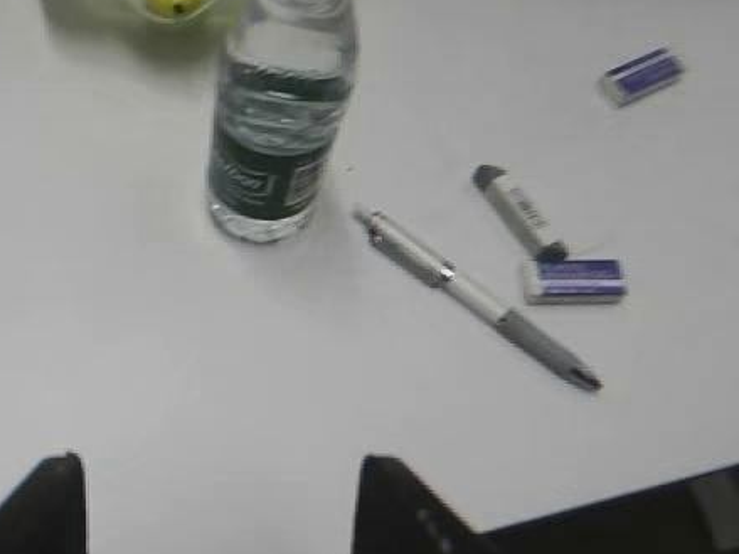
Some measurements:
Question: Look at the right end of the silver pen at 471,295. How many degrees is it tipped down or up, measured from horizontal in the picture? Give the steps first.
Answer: Ends: right 600,388; left 354,211
Result: Down by 36°

